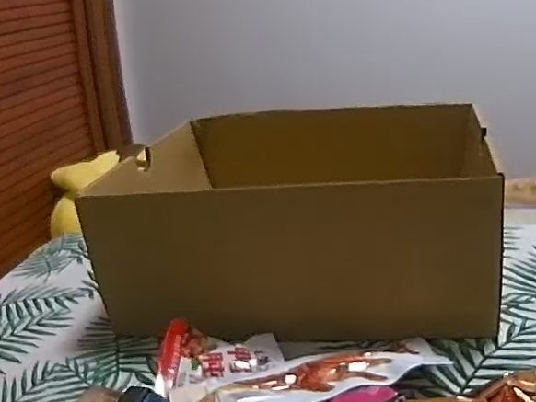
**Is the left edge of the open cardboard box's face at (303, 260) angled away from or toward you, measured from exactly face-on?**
away from me

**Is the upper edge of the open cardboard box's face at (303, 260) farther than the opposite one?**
no

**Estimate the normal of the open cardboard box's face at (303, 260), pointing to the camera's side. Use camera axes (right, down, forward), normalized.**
(-0.24, 0.40, -0.88)

